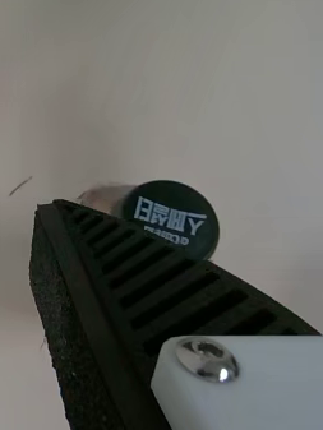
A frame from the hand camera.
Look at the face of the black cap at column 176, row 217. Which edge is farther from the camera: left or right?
Right

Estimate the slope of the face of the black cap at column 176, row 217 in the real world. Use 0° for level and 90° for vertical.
1 degree

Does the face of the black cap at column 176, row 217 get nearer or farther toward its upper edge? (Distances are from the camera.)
Farther

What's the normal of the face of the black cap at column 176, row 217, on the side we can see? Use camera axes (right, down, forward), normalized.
[0.27, -0.26, -0.93]

